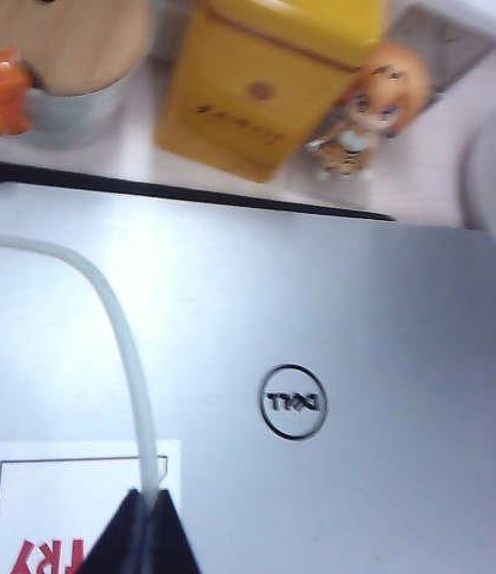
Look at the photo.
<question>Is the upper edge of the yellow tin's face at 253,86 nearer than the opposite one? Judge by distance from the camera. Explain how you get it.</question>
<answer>Normal (right, down, forward): (-0.17, 0.92, -0.35)
Result: yes</answer>
